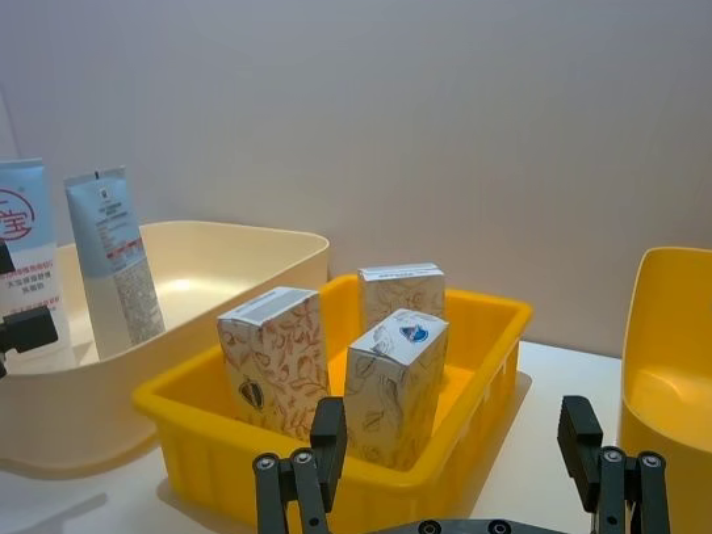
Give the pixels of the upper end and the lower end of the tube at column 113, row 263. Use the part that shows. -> column 93, row 169 and column 133, row 353
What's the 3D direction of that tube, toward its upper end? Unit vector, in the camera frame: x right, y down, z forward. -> x=-0.03, y=-0.95, z=-0.30
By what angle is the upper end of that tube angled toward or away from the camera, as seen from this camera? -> toward by 16 deg
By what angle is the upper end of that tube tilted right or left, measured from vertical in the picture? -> left by 12 deg
